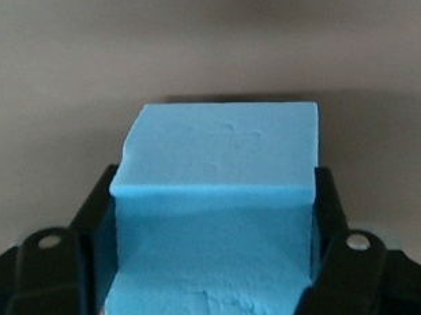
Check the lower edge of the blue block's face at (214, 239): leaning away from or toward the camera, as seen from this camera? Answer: away
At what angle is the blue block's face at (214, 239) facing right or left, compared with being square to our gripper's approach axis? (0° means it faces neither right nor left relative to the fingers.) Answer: 2 deg left
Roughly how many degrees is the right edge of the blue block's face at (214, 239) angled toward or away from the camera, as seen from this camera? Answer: 6 deg toward
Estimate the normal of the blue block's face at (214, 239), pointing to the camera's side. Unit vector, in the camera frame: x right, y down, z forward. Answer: (-0.11, 0.29, -0.95)
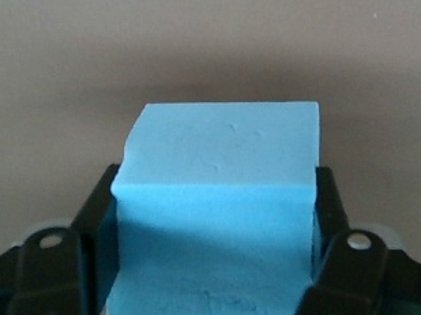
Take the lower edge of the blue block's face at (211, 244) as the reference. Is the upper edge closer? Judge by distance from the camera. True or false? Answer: true
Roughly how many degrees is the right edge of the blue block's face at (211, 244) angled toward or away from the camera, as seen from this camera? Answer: 5 deg toward
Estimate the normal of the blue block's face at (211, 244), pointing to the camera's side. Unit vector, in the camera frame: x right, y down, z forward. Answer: (-0.09, 0.41, -0.91)
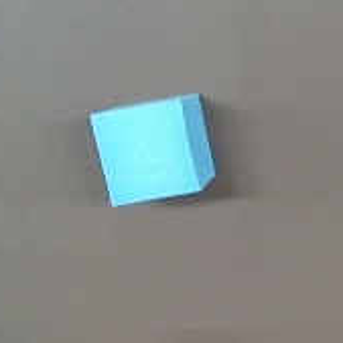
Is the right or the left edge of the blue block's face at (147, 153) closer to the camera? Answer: right
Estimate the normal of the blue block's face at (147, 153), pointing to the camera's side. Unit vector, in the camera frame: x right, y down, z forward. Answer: (-0.22, 0.15, -0.96)
